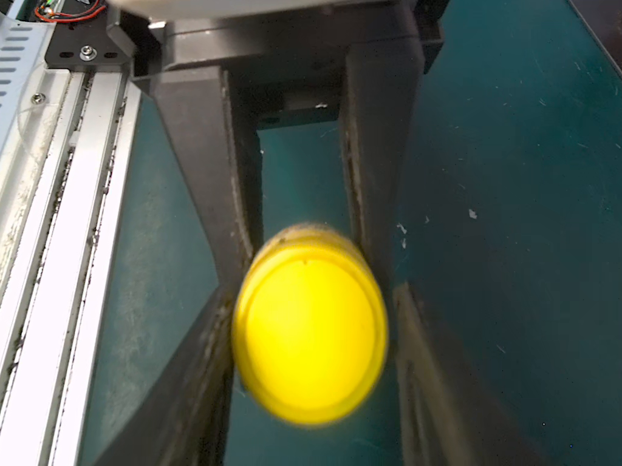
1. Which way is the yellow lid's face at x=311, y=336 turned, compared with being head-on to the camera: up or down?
down
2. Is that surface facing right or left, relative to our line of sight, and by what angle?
left by 1°
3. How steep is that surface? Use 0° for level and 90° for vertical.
29°
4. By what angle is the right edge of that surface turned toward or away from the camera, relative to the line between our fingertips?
toward the camera by 1°
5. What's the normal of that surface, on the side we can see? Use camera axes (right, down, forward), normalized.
x=-0.02, y=0.13, z=-0.99
